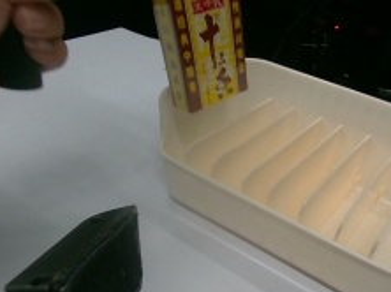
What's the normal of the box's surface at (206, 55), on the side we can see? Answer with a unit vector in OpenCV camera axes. (0.59, 0.31, -0.74)
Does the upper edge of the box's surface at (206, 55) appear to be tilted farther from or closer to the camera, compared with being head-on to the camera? Closer to the camera
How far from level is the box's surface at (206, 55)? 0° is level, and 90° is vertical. 82°
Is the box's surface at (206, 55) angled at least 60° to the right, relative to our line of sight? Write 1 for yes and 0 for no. 0
